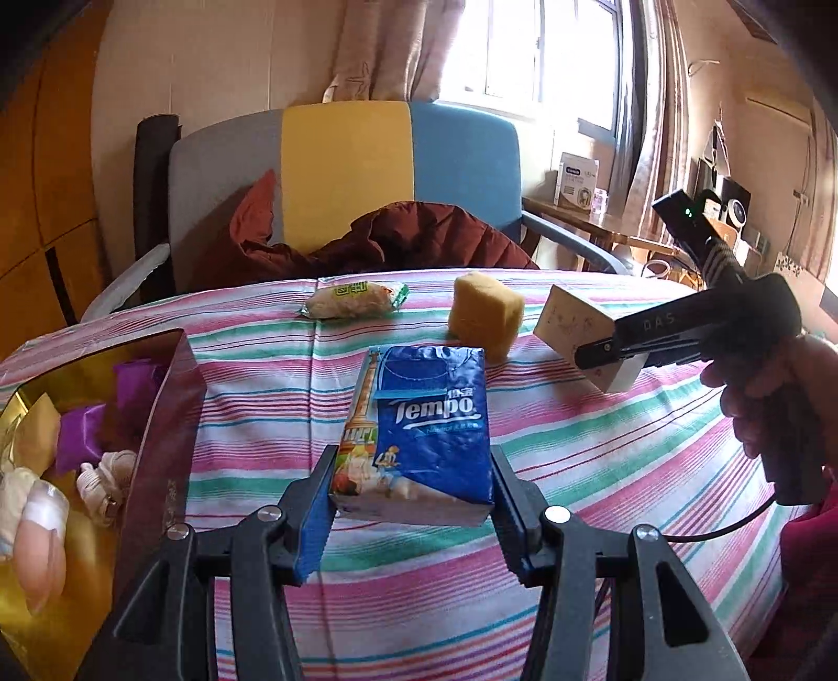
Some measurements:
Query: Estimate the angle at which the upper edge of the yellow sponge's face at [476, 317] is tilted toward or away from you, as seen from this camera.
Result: 9° toward.
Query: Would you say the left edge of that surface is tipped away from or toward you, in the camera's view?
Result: Away.
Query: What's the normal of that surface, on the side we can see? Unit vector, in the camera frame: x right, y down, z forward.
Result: x=-0.73, y=0.18, z=-0.66
